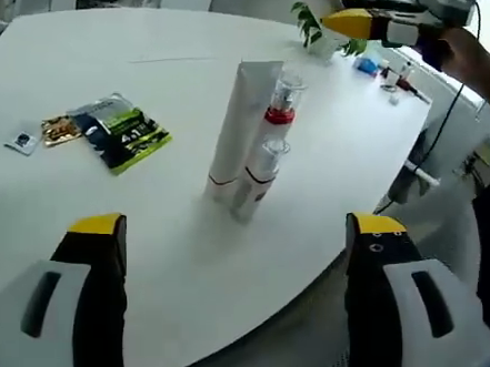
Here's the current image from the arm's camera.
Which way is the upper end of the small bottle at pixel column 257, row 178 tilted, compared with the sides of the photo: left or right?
Right.
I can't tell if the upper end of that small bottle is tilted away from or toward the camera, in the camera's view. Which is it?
Toward the camera.
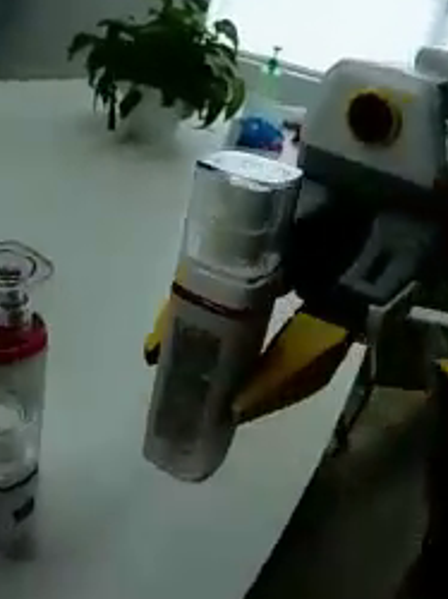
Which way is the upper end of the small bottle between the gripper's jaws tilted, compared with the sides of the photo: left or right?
Right.
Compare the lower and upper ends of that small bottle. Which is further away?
The lower end.
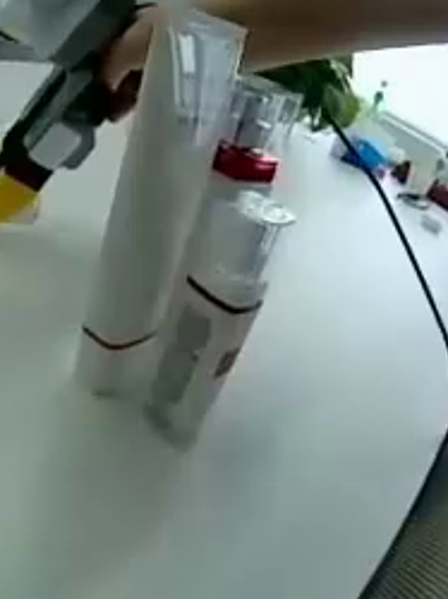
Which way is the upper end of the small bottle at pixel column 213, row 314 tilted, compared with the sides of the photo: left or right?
Right.
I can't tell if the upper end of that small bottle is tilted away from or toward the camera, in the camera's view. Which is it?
Toward the camera.
